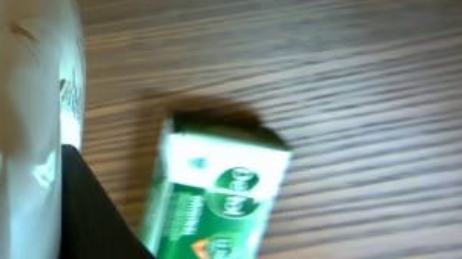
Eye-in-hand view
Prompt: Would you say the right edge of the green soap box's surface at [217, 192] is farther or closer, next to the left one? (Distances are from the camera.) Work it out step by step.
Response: Normal (right, down, forward): (0.28, 0.44, -0.85)
Result: farther

